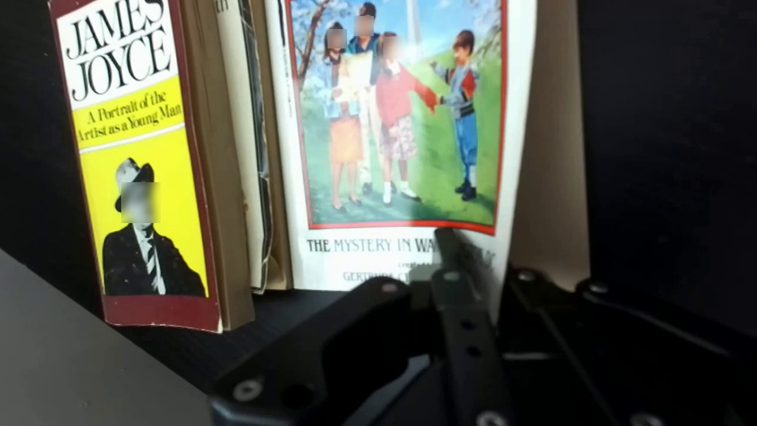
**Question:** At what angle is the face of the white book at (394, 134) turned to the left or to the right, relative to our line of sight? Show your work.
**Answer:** Normal (right, down, forward): x=-0.40, y=0.13, z=-0.91
Result: to the left by 21°

